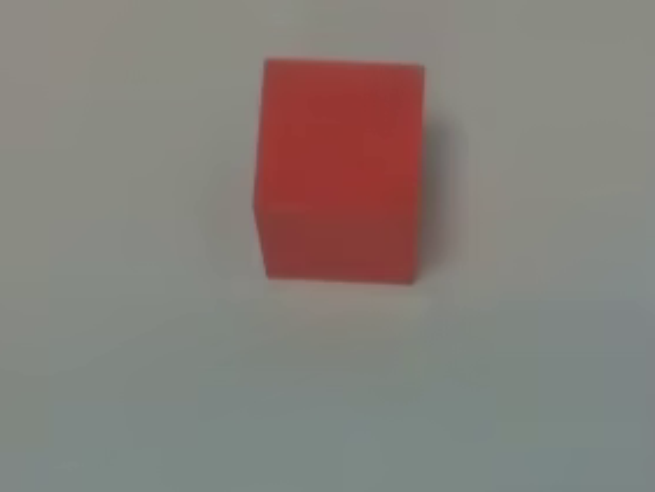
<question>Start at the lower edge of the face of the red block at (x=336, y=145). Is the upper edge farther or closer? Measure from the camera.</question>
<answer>farther</answer>
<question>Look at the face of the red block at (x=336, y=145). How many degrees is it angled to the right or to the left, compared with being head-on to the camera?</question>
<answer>left by 3°</answer>
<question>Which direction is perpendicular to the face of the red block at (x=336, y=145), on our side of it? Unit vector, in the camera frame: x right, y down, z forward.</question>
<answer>[-0.05, -0.51, -0.86]</answer>
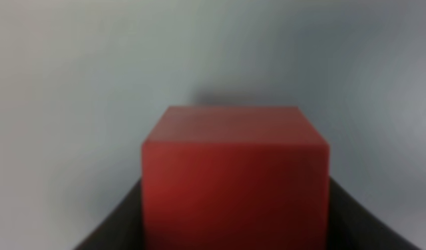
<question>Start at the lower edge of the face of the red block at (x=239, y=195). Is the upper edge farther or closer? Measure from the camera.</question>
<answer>closer</answer>
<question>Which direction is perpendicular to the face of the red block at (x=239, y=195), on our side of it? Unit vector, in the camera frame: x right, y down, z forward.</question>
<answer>[-0.01, 0.24, -0.97]</answer>
